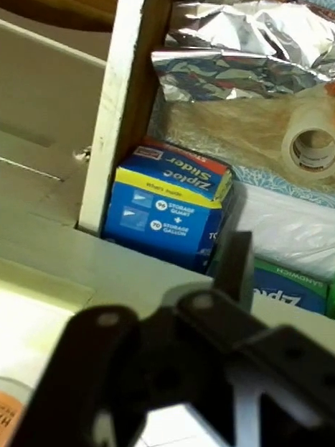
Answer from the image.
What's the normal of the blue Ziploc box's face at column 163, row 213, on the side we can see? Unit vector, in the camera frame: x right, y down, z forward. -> [-0.21, 0.50, -0.84]
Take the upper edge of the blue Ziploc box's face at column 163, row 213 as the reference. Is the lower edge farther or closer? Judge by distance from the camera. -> farther
